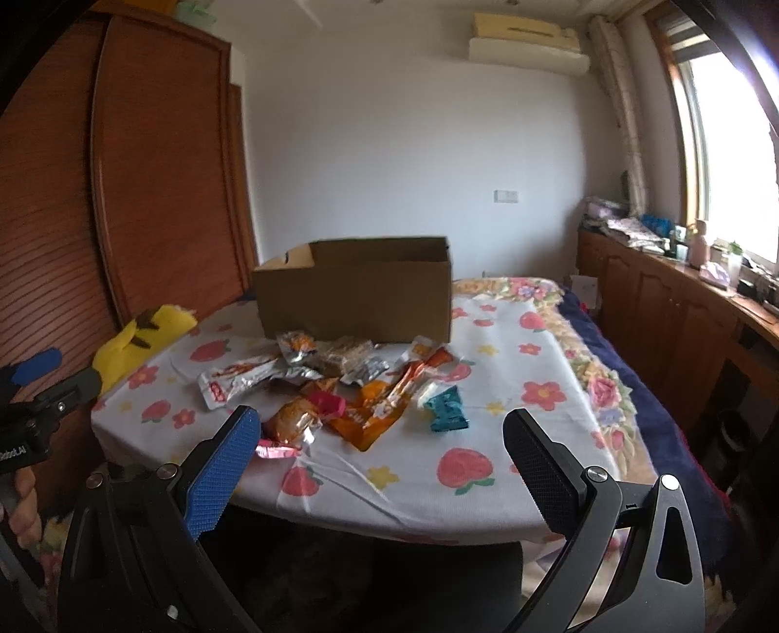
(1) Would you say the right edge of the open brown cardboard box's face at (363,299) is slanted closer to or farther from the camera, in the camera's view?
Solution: closer
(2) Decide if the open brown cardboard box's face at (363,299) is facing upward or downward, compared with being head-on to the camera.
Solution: down
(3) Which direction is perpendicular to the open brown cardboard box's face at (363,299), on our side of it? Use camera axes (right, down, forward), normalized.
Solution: [-0.14, 0.44, -0.89]
